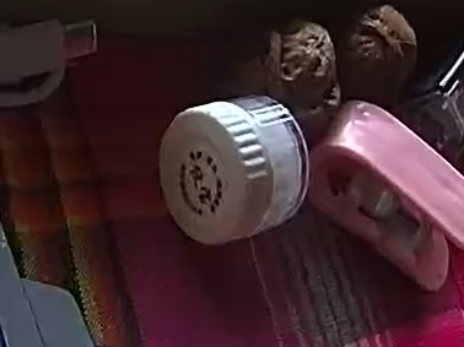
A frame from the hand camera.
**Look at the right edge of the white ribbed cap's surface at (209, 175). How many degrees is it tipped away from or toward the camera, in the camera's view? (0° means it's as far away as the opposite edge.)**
48° toward

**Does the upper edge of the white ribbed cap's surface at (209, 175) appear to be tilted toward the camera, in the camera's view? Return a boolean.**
True

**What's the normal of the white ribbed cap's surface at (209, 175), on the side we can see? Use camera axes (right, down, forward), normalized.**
[-0.71, 0.19, -0.68]

